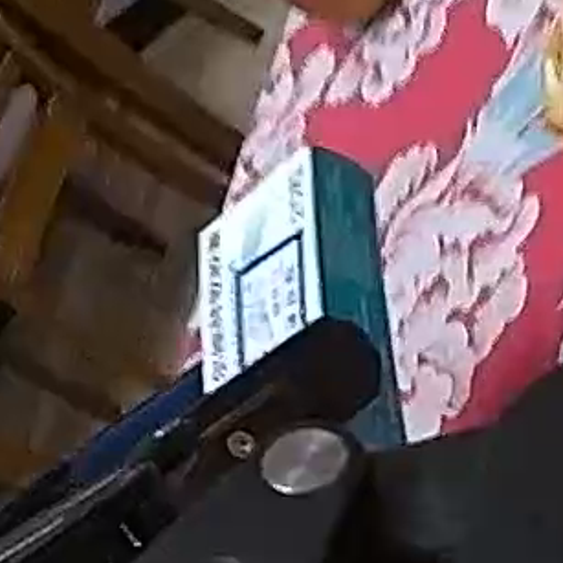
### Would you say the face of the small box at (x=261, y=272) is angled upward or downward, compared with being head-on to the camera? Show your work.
Normal (right, down, forward): (-0.82, -0.28, -0.50)
Result: Up

